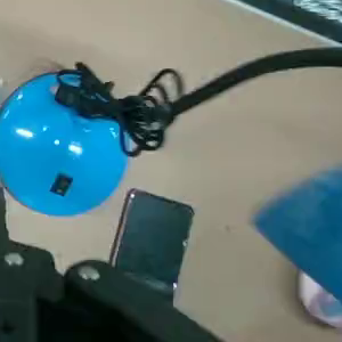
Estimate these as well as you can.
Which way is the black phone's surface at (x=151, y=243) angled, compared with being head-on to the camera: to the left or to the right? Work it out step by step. Normal (right, down, forward): x=0.54, y=0.11, z=-0.84
Result: right
